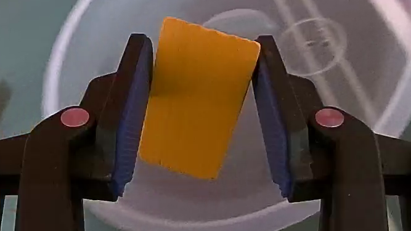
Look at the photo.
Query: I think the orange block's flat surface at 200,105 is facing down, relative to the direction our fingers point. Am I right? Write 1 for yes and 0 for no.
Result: 0
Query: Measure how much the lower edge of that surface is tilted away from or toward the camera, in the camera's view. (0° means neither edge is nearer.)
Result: away from the camera by 27°
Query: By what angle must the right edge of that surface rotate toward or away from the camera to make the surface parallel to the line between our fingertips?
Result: turn it away from the camera by 8°
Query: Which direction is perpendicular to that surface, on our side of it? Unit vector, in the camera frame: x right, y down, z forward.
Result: [-0.13, 0.48, -0.87]
